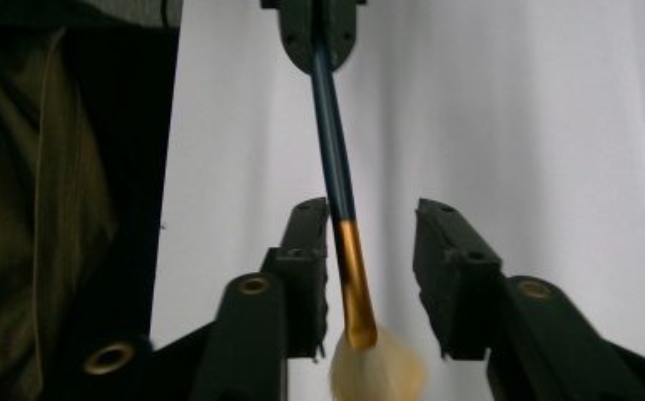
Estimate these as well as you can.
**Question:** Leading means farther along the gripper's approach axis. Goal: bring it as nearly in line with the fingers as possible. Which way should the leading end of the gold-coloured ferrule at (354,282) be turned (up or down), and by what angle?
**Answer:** Turn it 63° down.

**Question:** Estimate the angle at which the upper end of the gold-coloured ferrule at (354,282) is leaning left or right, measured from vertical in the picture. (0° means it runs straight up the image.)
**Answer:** 8° left.

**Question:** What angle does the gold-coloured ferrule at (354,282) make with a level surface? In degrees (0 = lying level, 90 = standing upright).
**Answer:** 2°.

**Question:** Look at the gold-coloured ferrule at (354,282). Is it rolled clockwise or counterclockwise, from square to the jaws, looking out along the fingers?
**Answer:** Counterclockwise.

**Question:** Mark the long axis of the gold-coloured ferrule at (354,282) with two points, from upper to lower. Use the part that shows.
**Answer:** (345,220) and (364,349)

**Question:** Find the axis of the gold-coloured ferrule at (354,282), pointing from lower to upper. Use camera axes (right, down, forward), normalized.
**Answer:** [-0.13, -0.98, 0.16]

